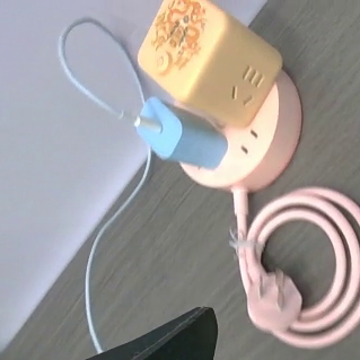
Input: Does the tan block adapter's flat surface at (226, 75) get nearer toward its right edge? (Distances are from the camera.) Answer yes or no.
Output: no
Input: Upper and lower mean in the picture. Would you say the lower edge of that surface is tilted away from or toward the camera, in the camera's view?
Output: away
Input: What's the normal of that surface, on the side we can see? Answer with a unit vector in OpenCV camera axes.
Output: [0.43, 0.53, -0.73]
